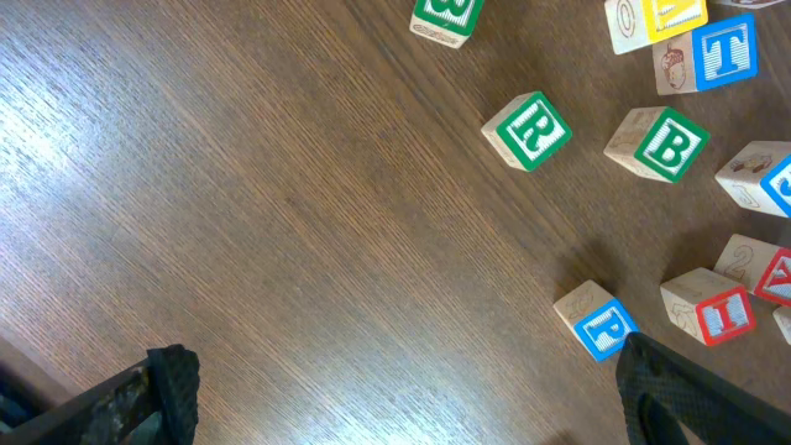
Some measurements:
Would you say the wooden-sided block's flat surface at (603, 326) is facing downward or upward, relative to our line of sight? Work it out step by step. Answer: Normal (right, down, forward): (0.00, 0.23, -0.97)
Result: down
